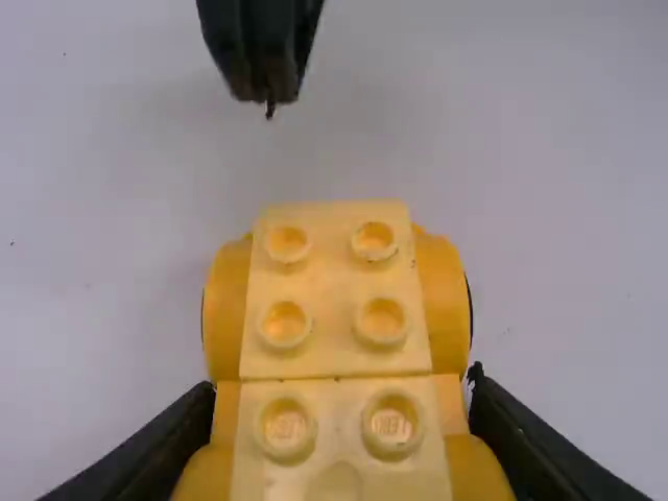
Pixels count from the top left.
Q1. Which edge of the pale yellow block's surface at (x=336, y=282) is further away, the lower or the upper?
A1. Upper

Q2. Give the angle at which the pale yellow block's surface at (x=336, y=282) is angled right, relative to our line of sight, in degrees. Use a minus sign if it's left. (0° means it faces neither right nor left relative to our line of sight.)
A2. 1

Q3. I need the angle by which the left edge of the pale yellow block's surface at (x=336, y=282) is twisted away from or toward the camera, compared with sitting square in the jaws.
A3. Toward by 2 degrees

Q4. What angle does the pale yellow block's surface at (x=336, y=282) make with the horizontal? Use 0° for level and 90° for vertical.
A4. 7 degrees

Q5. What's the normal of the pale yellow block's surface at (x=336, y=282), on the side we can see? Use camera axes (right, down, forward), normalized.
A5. x=0.00, y=-0.46, z=-0.89

